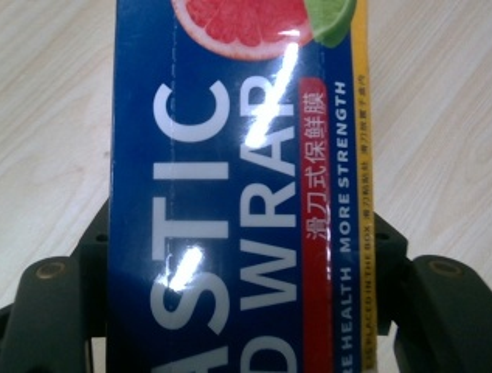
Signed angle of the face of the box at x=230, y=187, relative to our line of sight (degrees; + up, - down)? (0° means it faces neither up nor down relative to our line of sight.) 4
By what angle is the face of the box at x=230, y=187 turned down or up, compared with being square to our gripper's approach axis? up by 22 degrees
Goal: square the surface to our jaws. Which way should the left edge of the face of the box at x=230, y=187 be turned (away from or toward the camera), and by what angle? turn it toward the camera by 1 degree
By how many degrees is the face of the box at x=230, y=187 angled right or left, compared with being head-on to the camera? right by 5 degrees
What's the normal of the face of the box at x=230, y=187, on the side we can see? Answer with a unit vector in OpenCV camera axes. [0.14, -0.07, -0.99]
